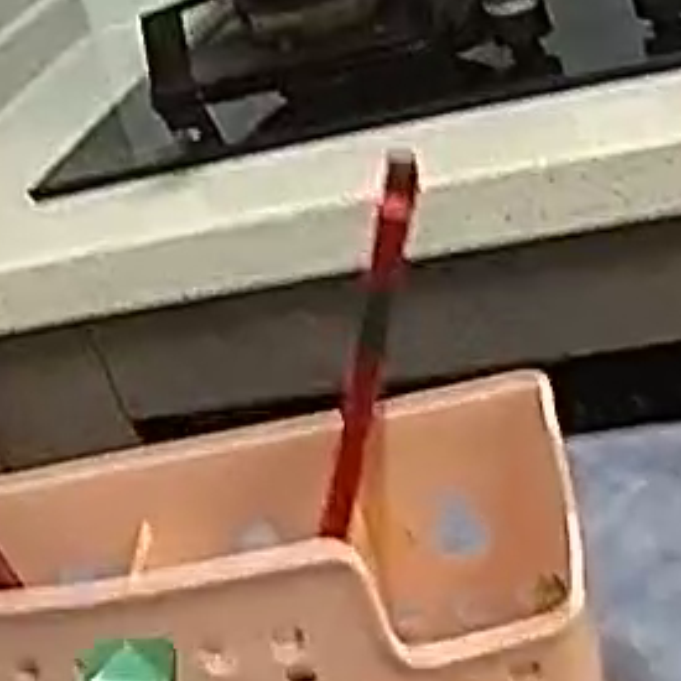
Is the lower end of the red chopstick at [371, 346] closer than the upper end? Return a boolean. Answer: False
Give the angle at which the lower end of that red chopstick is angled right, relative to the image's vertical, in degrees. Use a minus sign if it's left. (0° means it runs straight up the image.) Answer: -10
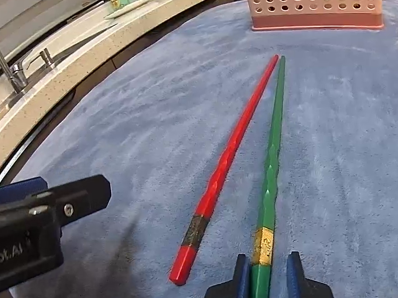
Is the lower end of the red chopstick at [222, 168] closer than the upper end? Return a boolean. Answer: True
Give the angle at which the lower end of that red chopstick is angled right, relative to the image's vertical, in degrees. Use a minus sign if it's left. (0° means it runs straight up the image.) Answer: -24
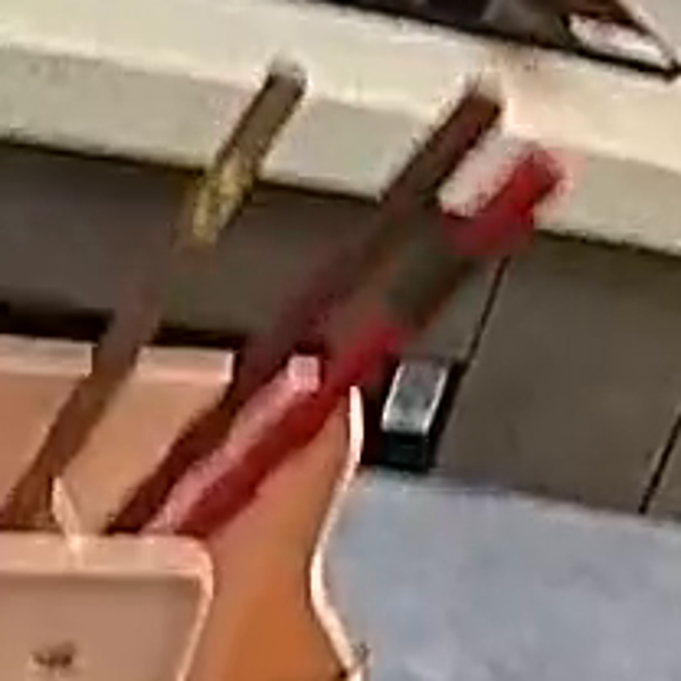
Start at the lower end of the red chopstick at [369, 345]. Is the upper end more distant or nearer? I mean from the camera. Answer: Nearer
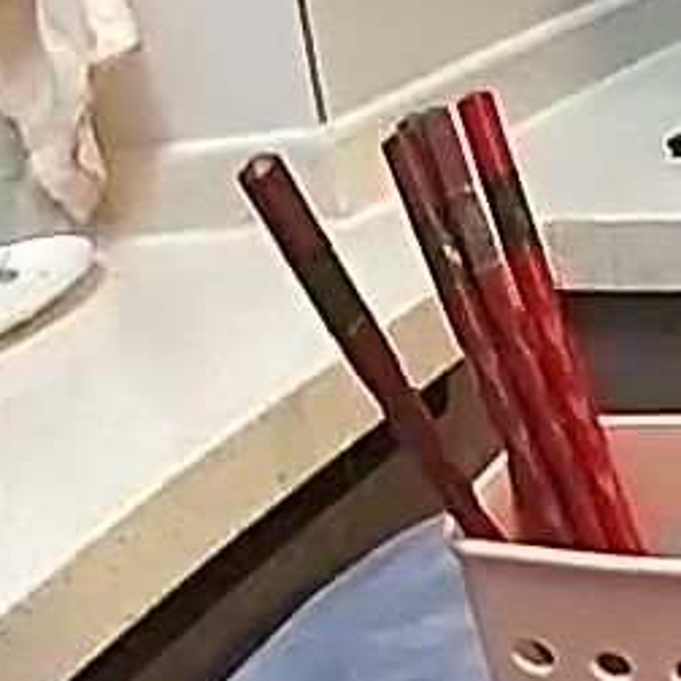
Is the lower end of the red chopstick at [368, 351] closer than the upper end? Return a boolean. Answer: False
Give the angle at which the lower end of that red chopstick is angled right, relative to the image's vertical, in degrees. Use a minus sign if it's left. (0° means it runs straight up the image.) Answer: 31
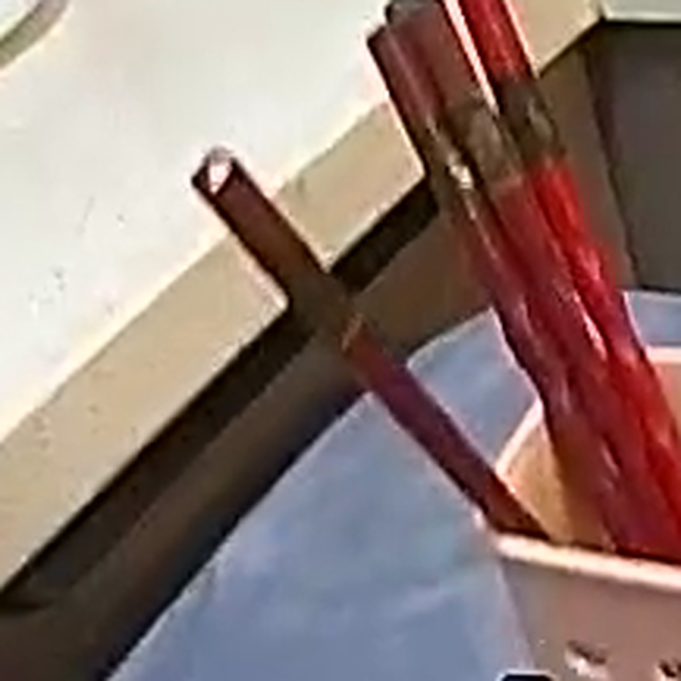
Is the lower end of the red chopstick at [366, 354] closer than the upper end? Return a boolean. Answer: False
